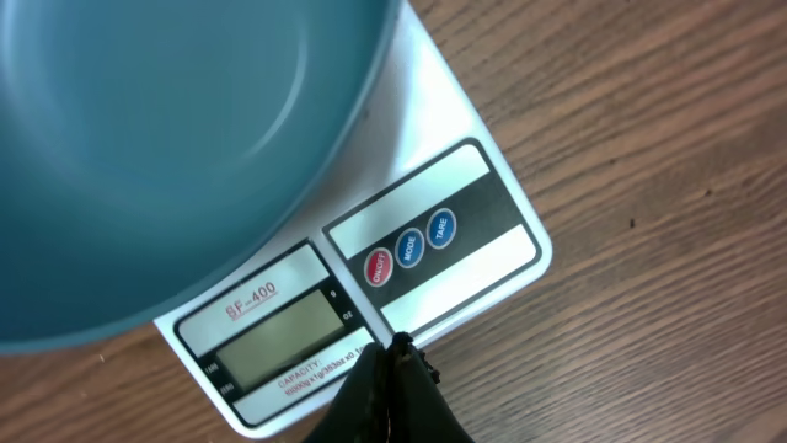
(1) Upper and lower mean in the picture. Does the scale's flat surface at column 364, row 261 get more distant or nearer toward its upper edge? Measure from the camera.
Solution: Nearer.
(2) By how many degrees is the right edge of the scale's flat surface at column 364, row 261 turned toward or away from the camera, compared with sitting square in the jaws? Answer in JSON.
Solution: {"direction": "none", "degrees": 0}
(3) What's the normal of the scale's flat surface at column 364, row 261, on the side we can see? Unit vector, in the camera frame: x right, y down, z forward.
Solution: x=0.00, y=0.13, z=-0.99
